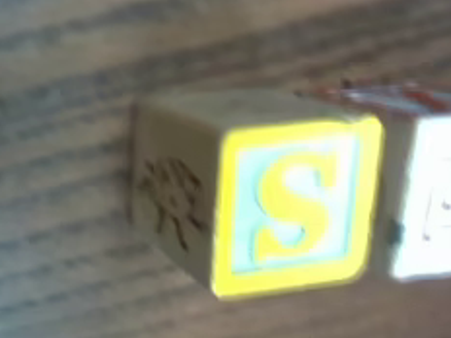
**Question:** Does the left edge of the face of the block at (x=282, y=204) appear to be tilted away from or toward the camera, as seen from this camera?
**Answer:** toward

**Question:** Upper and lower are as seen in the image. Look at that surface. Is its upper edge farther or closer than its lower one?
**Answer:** closer

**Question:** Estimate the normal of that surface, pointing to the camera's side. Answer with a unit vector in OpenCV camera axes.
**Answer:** (0.58, 0.26, -0.77)

